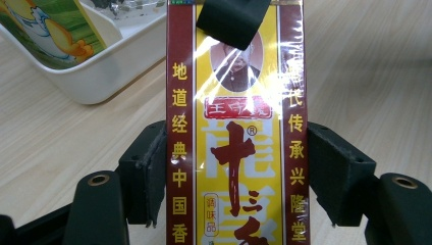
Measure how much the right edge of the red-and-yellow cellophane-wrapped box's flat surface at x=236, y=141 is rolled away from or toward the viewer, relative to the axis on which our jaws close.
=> 2 degrees away
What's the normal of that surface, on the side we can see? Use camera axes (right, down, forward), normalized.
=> [0.04, -0.20, -0.98]
